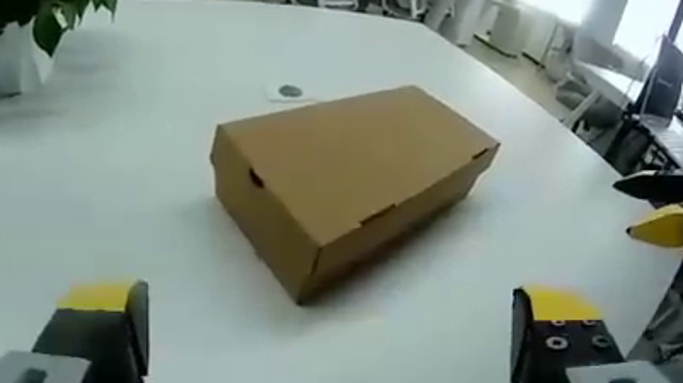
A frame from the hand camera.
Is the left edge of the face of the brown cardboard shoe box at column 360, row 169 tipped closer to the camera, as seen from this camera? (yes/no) Yes.
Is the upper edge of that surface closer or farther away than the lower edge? Farther away.
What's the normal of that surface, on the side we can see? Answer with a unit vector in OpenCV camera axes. x=0.23, y=-0.71, z=-0.66
